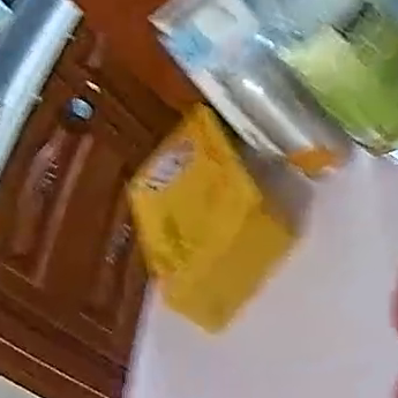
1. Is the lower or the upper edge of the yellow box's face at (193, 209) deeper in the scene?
the upper edge
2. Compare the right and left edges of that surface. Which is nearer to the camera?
the right edge
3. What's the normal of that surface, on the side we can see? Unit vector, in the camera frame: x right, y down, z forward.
(-0.69, -0.53, -0.49)
